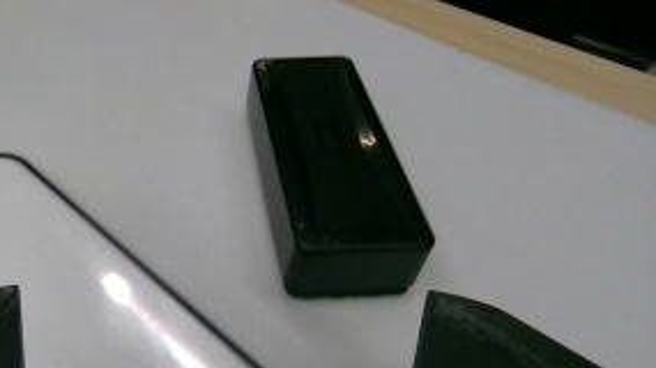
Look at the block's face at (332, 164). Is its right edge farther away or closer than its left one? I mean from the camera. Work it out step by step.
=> Normal (right, down, forward): [0.18, -0.73, -0.66]
Result: Farther away.
